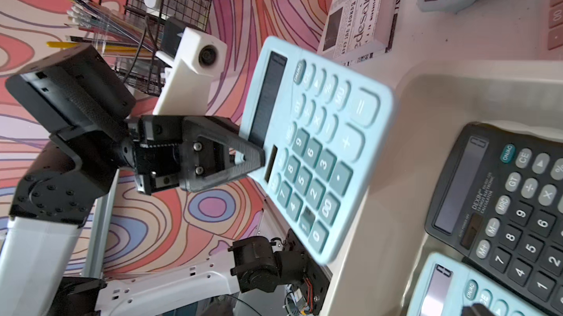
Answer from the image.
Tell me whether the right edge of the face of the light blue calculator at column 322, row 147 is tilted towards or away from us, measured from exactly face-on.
Towards us
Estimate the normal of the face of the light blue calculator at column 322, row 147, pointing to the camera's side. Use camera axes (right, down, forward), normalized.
x=-0.84, y=-0.06, z=-0.54
